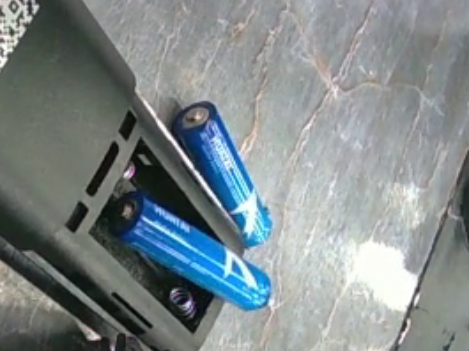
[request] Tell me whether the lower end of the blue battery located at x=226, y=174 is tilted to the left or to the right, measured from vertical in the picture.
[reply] right
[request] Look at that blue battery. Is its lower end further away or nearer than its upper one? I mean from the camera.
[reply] further away
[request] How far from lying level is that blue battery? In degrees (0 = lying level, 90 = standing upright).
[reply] 8°
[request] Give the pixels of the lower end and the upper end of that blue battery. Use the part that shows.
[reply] x=264, y=240 and x=188, y=106
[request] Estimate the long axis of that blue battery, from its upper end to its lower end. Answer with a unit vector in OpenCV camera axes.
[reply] x=0.41, y=0.72, z=0.56
